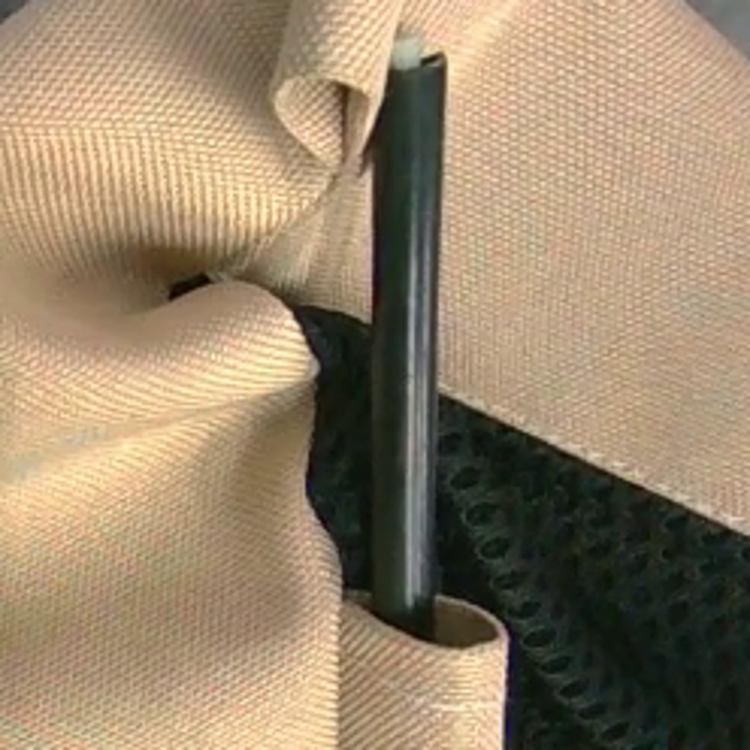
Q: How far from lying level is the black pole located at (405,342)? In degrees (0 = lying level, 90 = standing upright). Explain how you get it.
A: Ends: upper (409,36); lower (399,637)
Axis, lower to upper (right, down, forward): [0.00, -1.00, -0.09]
Up: [0.66, 0.36, -0.66]
Result: 17 degrees.
